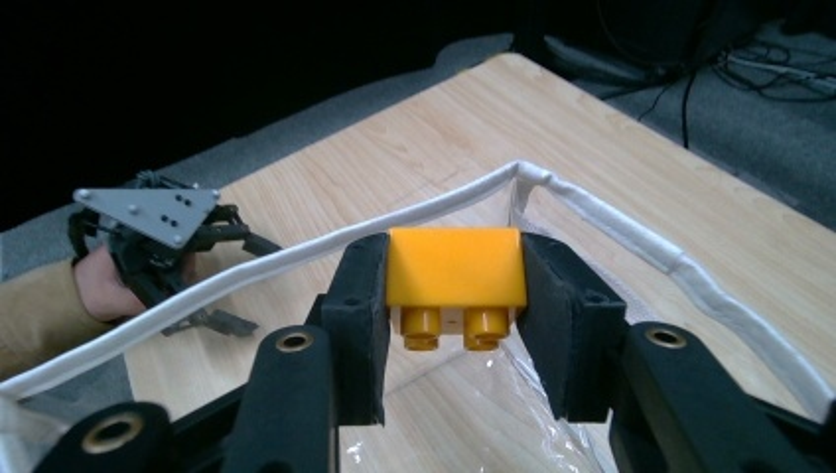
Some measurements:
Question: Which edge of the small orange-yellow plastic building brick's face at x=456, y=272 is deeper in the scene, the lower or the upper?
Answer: The upper edge

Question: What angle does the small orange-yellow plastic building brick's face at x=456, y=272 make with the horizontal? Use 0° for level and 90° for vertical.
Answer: 17 deg

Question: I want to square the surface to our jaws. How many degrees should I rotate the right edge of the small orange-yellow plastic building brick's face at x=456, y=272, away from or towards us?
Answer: Turn it 1 deg away from us

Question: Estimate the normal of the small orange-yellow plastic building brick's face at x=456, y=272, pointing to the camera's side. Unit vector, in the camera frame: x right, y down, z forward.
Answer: x=-0.02, y=-0.37, z=-0.93

